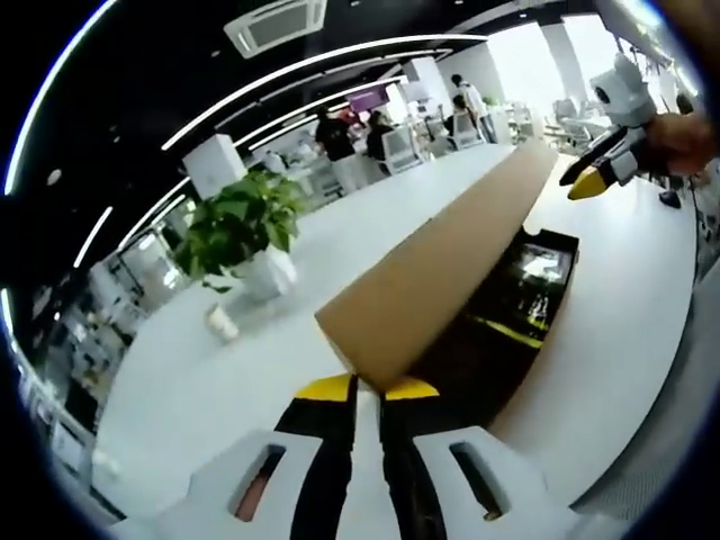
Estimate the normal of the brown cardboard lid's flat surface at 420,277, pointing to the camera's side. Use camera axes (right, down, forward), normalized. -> x=-0.09, y=-0.58, z=-0.81
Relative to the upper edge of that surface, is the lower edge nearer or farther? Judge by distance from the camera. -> Nearer
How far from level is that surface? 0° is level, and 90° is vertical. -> 26 deg
